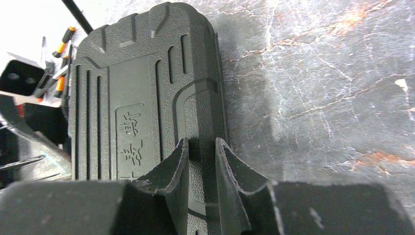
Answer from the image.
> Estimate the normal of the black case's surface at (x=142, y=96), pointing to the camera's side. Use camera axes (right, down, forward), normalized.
[-0.44, -0.09, -0.89]
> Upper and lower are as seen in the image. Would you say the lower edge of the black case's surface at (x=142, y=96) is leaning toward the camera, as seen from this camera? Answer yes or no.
yes
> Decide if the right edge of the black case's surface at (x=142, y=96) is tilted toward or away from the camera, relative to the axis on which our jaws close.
toward the camera
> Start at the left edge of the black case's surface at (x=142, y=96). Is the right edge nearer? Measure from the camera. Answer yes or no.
yes
